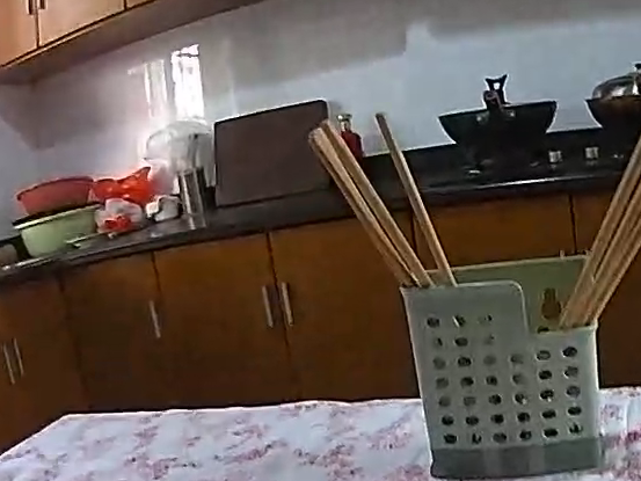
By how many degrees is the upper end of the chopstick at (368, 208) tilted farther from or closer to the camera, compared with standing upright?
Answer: closer by 8°
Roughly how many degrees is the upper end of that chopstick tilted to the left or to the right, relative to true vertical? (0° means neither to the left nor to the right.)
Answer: left by 25°
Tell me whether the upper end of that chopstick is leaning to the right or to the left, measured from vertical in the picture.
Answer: left
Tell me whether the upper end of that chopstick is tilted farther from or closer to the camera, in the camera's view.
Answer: closer
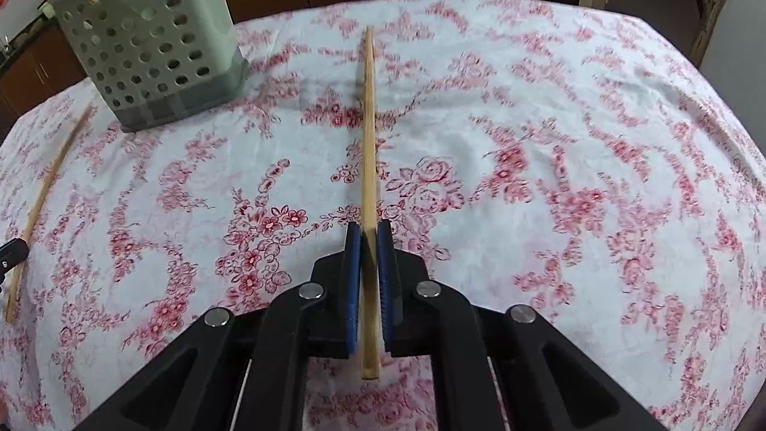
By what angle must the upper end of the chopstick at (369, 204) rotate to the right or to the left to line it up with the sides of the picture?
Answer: 0°
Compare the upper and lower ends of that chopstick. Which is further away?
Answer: upper
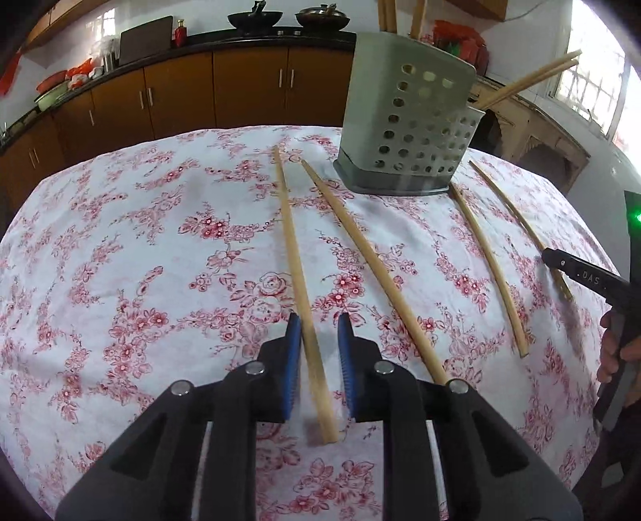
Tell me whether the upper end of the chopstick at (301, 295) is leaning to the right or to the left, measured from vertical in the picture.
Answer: left
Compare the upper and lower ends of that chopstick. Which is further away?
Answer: upper
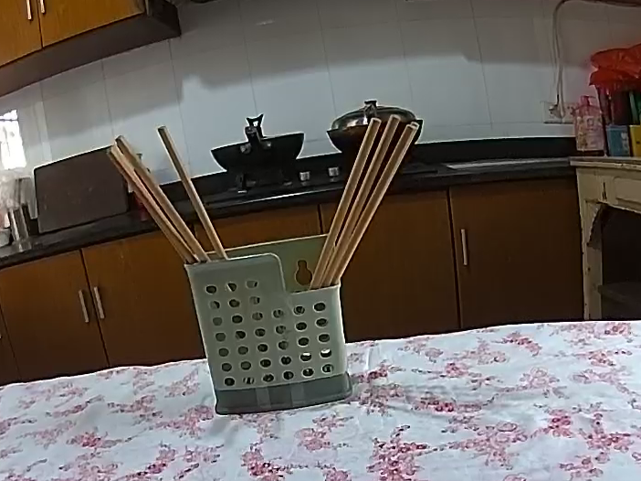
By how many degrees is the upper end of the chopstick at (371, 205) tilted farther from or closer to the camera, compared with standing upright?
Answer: closer by 15°
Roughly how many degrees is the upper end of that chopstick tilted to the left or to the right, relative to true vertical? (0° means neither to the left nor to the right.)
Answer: right by 33°
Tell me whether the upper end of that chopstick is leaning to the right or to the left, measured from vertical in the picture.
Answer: right
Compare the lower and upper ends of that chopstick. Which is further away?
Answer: lower
